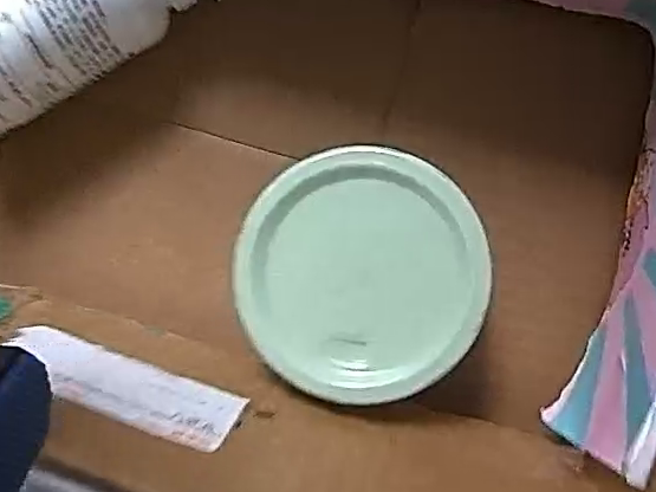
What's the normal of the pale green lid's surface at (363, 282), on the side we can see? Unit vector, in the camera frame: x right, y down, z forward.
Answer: (-0.34, 0.01, -0.94)
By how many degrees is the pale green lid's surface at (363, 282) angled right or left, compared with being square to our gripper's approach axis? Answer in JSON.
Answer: {"direction": "left", "degrees": 20}
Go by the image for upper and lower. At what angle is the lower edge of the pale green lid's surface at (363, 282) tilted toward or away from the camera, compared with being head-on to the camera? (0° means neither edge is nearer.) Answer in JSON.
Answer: {"direction": "away", "degrees": 4}
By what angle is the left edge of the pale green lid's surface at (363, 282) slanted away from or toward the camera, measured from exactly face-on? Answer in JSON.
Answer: {"direction": "away", "degrees": 17}
